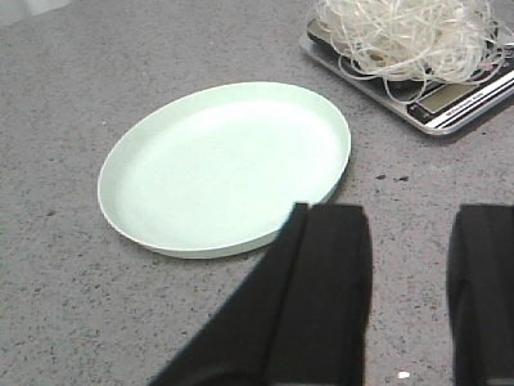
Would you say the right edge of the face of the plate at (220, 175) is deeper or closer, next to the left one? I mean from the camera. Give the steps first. Normal (right, down, forward): (-0.21, -0.70, -0.68)
Result: Closer.
